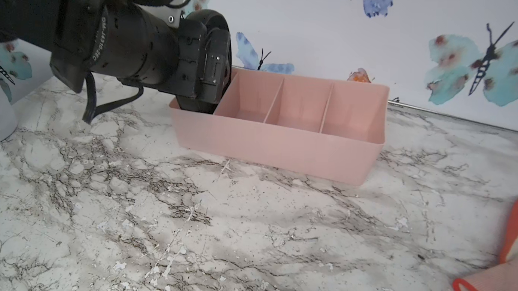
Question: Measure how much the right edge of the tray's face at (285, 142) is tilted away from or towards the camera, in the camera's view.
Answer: 16° towards the camera

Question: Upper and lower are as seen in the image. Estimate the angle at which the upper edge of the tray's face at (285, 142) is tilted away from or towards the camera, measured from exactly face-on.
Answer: 40° towards the camera

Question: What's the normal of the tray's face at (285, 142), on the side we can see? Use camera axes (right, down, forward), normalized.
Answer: [-0.27, 0.64, -0.72]

